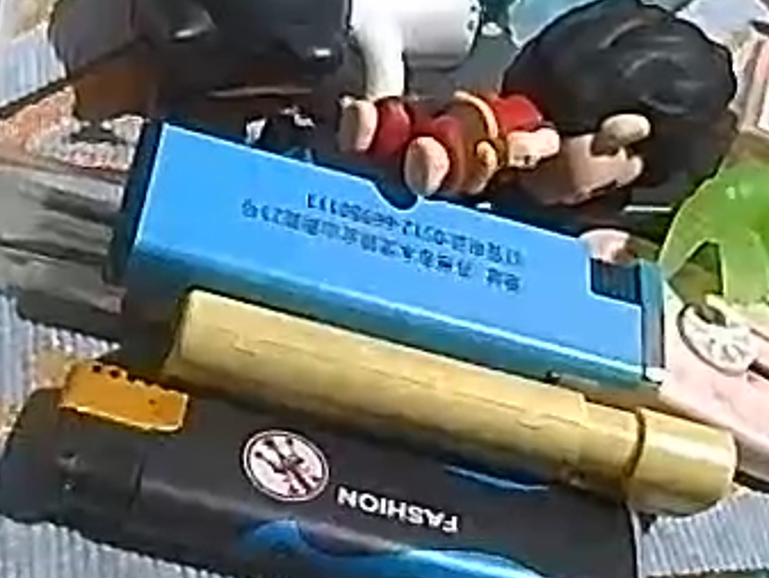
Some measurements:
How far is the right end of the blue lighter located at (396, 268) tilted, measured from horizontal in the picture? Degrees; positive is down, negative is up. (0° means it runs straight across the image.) 17
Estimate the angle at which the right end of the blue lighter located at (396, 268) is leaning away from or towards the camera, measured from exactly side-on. 11° away
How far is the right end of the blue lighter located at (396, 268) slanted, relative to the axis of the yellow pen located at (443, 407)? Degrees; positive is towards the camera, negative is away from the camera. 0
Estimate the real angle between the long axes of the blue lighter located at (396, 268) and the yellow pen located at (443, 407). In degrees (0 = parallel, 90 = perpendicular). 2°
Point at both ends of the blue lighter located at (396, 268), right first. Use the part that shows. (661, 352) and (130, 185)
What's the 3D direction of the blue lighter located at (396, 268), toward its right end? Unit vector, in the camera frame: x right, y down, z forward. x=0.94, y=0.29, z=0.18
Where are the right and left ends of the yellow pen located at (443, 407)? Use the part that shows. (737, 485) and (149, 326)
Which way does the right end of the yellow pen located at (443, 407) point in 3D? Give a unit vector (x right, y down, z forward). x=0.95, y=0.27, z=0.18
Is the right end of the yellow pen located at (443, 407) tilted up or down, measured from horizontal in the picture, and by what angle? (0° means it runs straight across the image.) 15° down
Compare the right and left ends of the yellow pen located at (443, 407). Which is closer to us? left
